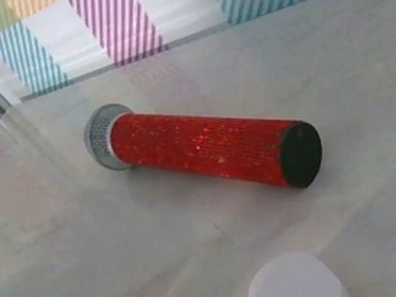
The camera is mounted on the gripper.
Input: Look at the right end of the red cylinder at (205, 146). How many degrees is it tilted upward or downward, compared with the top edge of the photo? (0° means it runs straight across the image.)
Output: down by 4 degrees
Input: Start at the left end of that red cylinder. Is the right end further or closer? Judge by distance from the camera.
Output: closer
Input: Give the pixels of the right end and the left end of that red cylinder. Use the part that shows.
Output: (322, 155) and (84, 137)
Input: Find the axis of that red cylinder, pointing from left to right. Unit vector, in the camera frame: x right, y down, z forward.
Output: [0.63, 0.04, -0.78]
